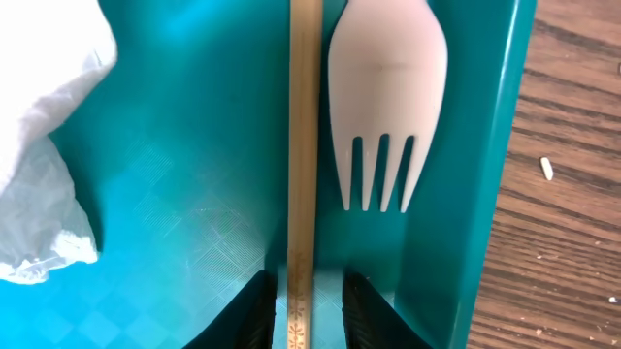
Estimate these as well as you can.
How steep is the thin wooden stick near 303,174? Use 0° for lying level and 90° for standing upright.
0 degrees

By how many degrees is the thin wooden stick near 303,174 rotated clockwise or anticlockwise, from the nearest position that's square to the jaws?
clockwise by 1 degree

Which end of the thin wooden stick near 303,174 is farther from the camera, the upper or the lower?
lower

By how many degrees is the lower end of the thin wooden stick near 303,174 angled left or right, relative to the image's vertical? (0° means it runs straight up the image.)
left by 1 degree

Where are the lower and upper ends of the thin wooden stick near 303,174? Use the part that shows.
298,348 and 307,0

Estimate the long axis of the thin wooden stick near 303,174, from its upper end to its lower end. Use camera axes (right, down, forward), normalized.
(-0.03, 0.96, 0.28)

